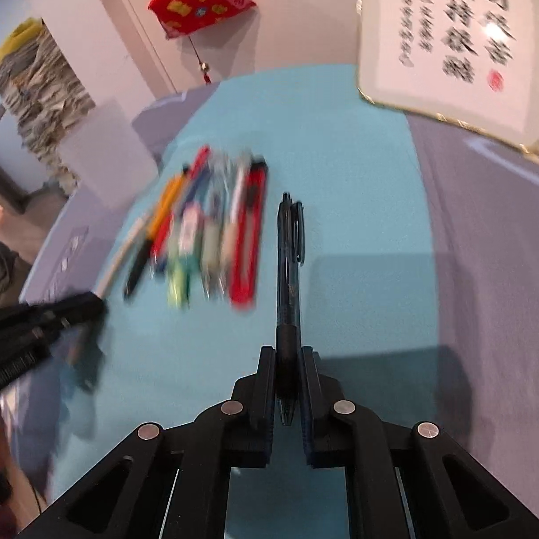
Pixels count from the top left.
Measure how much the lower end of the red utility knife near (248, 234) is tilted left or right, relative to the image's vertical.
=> 7° left
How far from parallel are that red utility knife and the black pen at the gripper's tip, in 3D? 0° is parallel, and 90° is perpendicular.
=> 7°
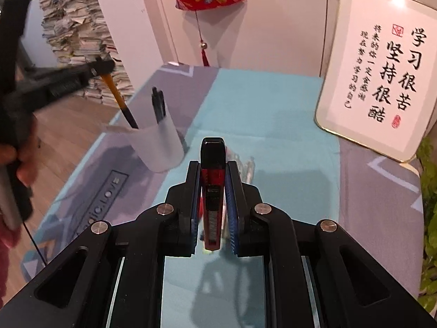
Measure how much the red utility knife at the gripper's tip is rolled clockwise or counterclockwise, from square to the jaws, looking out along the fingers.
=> 1° counterclockwise
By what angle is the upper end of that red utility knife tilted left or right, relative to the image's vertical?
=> 1° left
